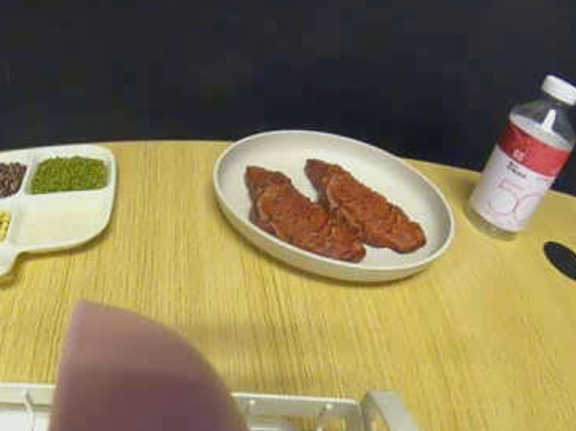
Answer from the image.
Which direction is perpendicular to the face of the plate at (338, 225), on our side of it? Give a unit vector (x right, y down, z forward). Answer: [0.18, -0.75, -0.63]
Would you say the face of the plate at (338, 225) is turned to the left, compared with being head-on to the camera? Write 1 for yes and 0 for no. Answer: 0
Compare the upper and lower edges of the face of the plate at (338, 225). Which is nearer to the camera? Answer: The lower edge.
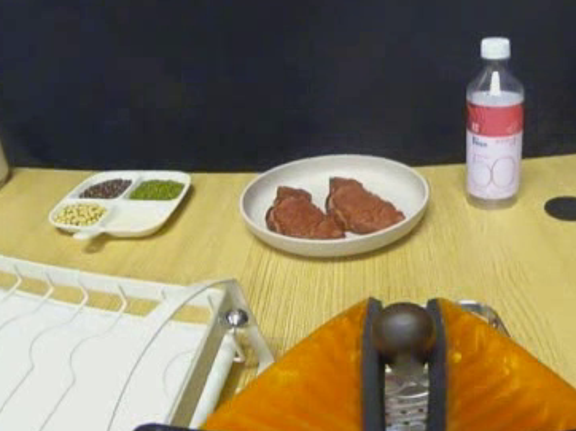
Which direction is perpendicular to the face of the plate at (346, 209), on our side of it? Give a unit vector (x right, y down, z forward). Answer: [-0.14, -0.83, -0.54]
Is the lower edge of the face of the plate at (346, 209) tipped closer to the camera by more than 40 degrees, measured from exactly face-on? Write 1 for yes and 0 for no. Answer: 1
